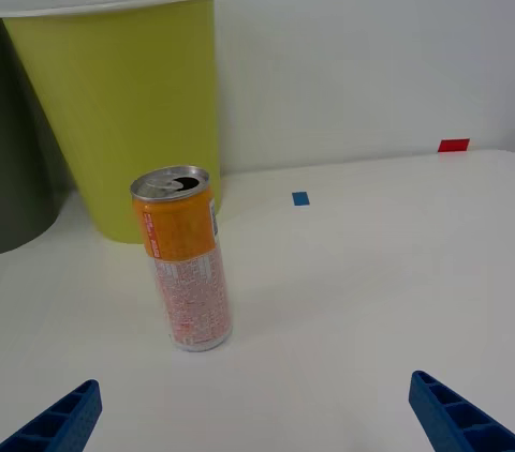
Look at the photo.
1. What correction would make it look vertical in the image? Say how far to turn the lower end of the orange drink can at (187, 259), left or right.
turn it left by 12°
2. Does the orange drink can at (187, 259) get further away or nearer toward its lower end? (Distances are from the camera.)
further away
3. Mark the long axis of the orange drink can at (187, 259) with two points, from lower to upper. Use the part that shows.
(207, 349) and (167, 167)
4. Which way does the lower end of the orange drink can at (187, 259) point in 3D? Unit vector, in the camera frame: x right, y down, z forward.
[0.09, 0.87, 0.48]
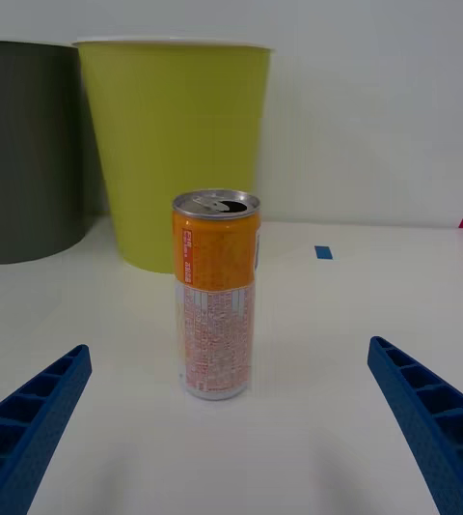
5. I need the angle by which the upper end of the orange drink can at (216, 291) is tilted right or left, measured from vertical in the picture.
right by 1°
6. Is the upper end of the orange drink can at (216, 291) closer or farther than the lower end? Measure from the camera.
closer
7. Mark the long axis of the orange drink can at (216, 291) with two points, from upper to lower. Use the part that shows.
(218, 189) and (213, 399)
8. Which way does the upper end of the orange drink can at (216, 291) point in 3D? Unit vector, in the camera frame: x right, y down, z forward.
[0.04, -0.89, -0.45]
